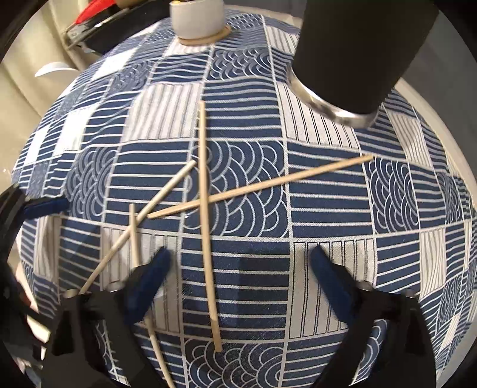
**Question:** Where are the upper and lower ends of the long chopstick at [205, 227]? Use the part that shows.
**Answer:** [202, 100] and [218, 352]

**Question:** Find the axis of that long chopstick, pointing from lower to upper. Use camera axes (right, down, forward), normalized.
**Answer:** (-0.09, -0.96, 0.28)

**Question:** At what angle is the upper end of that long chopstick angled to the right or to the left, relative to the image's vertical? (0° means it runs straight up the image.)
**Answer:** 4° left

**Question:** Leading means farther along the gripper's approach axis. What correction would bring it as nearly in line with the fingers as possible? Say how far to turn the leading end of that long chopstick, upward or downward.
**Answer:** Turn it 60° down

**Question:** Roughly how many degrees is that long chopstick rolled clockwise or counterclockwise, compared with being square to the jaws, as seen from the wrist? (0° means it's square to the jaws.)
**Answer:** 6° CCW

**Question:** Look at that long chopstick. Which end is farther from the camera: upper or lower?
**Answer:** Upper

